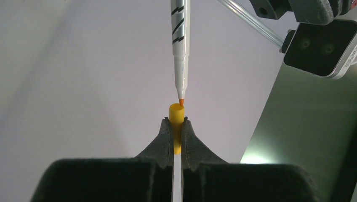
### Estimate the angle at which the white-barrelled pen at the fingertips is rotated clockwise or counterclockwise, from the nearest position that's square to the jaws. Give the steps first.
Ends: upper (180, 0); lower (181, 105)
Axis, lower to upper (right, down, forward): x=-0.01, y=-0.82, z=-0.57
Fingers: x=0.00, y=-0.78, z=0.63
Result: CCW by 1°

